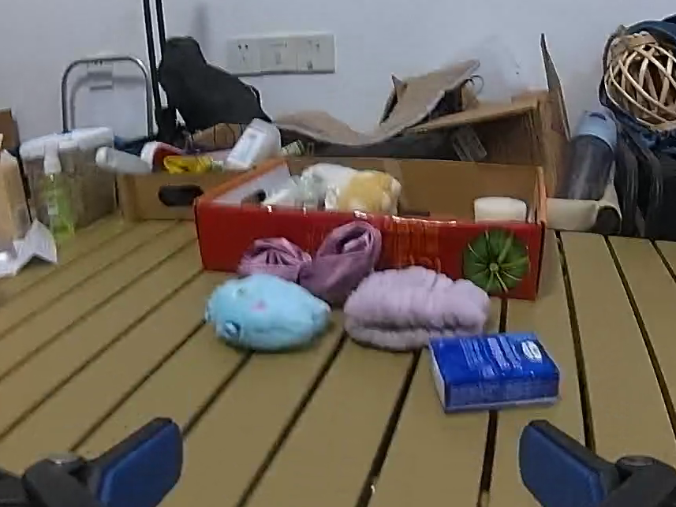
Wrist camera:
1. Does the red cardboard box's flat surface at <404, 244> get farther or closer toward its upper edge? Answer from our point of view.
Closer.
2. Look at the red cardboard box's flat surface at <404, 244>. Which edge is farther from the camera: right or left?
The left edge.
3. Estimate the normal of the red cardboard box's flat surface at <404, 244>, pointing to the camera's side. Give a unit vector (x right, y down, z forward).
(-0.31, 0.40, -0.86)
